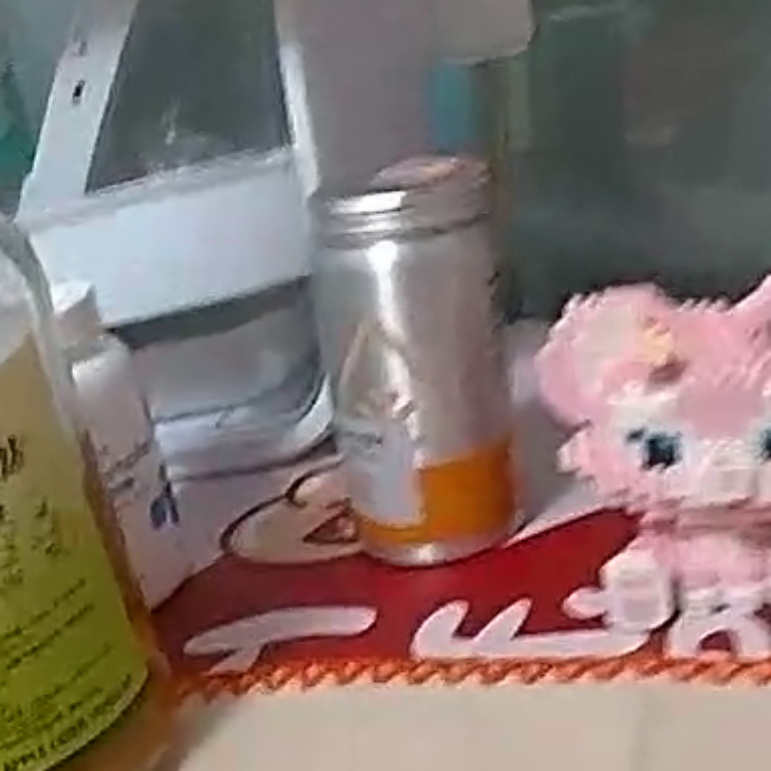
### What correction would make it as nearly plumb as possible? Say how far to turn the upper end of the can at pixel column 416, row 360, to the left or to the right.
Turn it 2° to the left

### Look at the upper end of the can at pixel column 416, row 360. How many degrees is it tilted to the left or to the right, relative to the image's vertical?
6° to the left

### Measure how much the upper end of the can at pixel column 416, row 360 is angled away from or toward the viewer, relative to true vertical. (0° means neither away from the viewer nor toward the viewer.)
6° away from the viewer

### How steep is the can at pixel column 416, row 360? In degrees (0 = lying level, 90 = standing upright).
84°

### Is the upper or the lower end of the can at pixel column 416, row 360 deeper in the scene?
The lower end

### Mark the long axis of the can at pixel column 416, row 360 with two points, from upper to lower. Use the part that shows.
column 396, row 160 and column 440, row 562

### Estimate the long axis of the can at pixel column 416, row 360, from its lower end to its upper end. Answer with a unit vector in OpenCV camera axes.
[-0.14, -0.95, -0.28]

